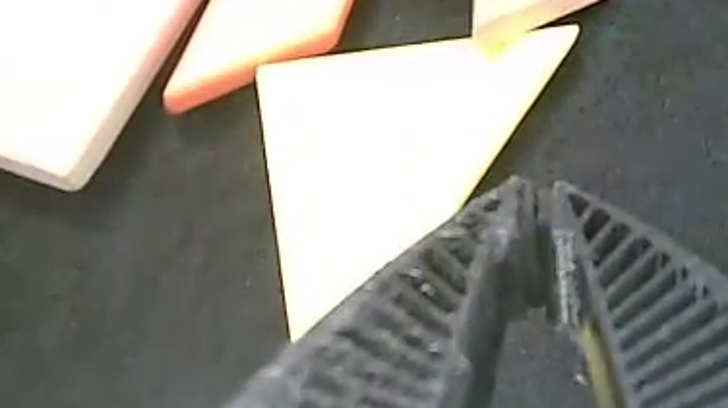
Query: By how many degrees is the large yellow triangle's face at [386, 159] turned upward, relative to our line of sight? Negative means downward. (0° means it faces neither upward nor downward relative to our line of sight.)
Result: 19
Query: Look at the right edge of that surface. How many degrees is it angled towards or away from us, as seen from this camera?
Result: 3 deg away
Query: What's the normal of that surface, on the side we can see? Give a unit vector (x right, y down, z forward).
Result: x=0.02, y=-0.28, z=-0.96
